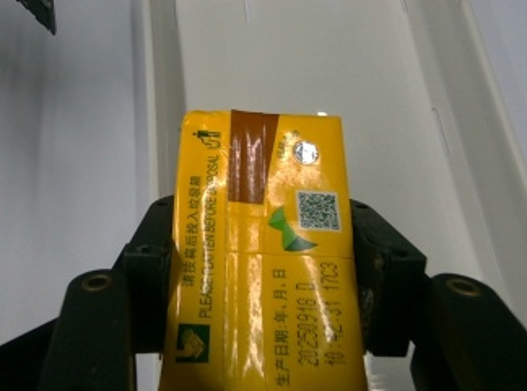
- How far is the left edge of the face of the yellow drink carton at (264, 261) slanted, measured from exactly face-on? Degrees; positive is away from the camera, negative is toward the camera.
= -8
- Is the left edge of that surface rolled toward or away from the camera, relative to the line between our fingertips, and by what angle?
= toward by 1 degree
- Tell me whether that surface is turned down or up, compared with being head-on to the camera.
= up
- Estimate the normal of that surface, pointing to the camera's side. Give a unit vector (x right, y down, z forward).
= [0.13, -0.32, -0.94]
